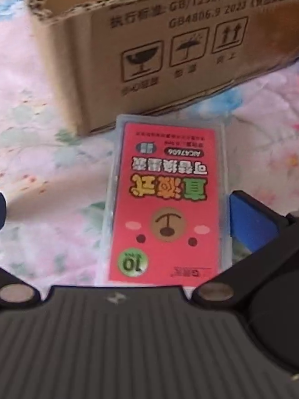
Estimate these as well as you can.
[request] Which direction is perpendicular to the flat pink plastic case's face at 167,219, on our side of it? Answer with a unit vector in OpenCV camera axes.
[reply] (-0.04, -0.39, -0.92)
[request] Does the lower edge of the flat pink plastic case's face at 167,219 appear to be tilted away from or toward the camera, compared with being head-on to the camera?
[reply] Toward the camera.
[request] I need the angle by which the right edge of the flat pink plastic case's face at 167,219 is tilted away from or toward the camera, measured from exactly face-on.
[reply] 0 deg.
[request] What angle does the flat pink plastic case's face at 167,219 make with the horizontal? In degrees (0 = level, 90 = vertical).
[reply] 5 deg.
